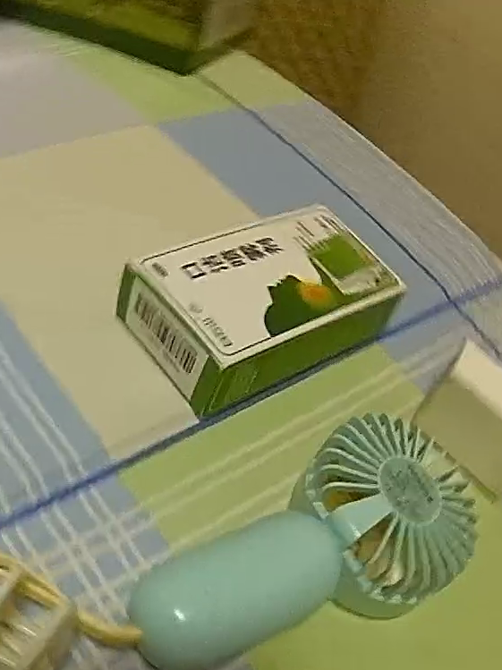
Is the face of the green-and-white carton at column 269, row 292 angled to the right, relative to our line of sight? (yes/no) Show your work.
Normal (right, down, forward): [0.34, -0.64, -0.69]
Result: yes
